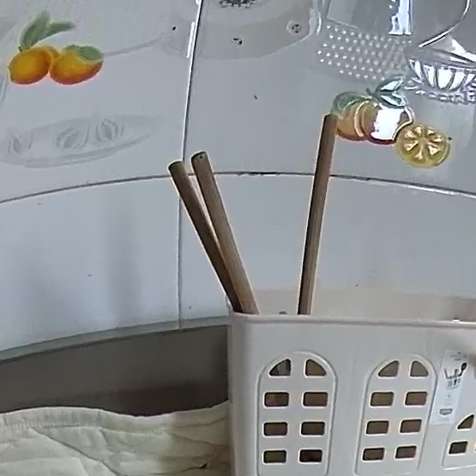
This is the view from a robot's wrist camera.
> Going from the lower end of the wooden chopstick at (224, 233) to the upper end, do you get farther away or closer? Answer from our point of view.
closer
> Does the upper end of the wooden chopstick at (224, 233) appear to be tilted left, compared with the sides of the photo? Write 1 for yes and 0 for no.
1
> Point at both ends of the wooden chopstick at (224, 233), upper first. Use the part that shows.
(197, 152) and (251, 315)
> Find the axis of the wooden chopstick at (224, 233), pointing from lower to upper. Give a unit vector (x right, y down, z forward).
[-0.28, -0.84, -0.47]
